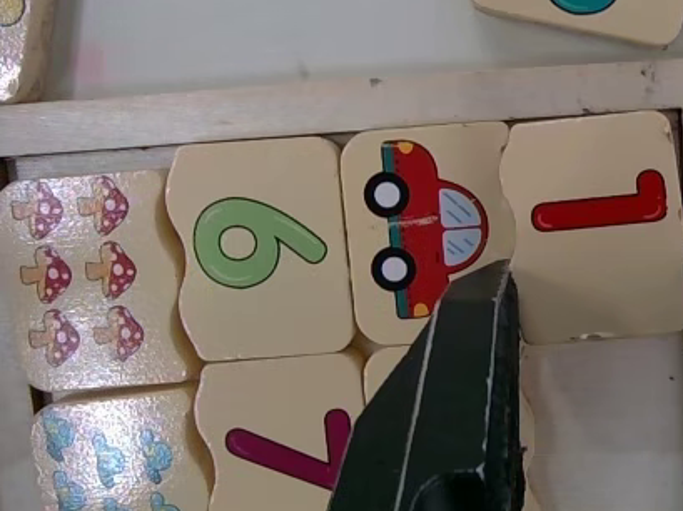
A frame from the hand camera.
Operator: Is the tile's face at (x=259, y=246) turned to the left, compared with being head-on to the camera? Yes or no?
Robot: Yes
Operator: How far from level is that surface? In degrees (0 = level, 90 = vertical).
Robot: 2°
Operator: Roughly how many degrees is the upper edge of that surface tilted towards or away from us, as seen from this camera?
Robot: 8° towards us
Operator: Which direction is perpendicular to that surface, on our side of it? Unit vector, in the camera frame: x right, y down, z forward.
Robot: [-0.26, 0.14, -0.96]
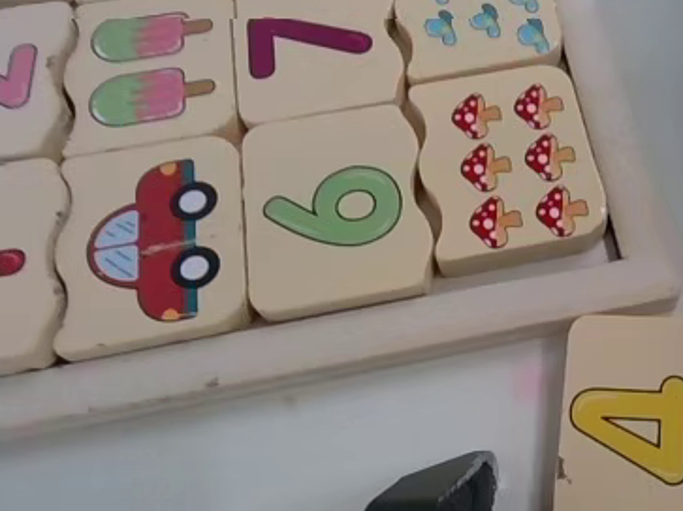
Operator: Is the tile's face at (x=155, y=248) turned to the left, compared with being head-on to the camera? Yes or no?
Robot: Yes
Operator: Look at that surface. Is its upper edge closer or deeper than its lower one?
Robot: Deeper
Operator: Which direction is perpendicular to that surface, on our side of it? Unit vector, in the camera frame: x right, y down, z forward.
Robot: [-0.24, -0.53, -0.81]
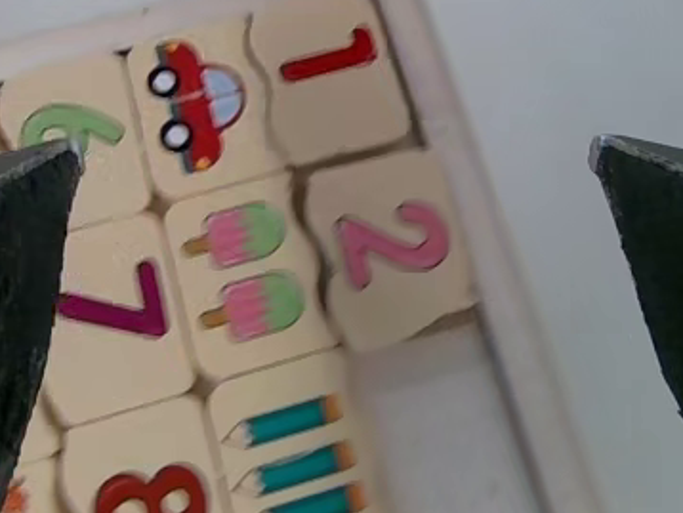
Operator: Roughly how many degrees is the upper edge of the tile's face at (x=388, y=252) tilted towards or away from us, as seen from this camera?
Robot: 4° away from us
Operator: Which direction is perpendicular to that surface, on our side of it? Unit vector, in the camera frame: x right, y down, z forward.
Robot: [0.07, -0.07, -0.99]
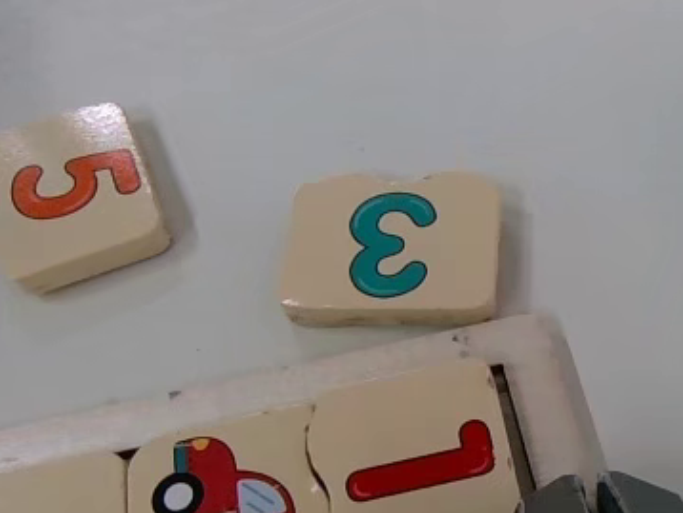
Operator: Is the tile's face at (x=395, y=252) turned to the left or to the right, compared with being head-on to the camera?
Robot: To the left
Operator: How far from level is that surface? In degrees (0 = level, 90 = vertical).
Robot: 3°
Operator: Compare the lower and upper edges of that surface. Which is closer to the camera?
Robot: The lower edge
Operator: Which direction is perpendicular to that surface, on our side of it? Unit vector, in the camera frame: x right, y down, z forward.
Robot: [-0.24, -0.63, -0.74]
